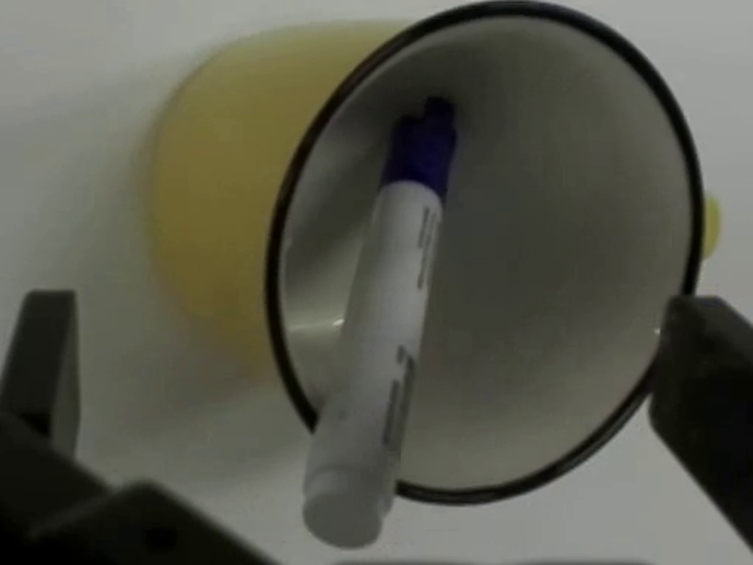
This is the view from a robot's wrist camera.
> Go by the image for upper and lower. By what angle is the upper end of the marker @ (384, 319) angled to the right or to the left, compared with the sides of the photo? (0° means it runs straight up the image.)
right by 12°
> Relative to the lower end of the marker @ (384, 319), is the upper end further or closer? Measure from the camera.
further
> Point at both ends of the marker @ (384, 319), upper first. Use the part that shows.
(432, 97) and (335, 545)
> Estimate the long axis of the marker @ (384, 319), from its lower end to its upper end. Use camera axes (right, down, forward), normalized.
(0.15, -0.62, 0.77)
